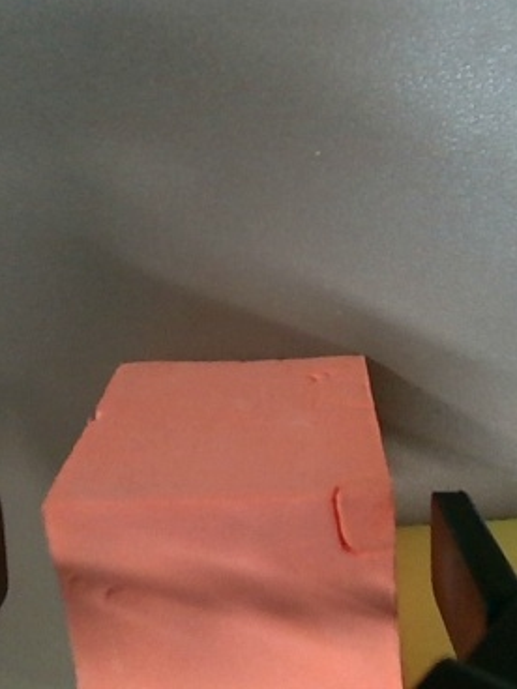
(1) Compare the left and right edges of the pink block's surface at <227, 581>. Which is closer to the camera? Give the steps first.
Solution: Normal (right, down, forward): x=-0.10, y=0.35, z=-0.93
Result: right
